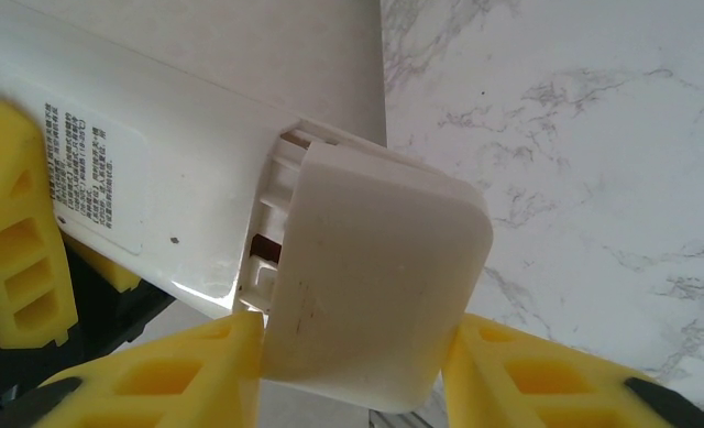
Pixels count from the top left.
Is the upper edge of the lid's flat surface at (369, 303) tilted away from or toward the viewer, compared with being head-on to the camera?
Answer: Toward.
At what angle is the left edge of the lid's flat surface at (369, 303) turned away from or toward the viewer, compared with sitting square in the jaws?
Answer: Away by 6 deg.
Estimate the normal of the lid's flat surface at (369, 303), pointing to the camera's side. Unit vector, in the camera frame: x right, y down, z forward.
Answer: x=-0.11, y=0.40, z=-0.91
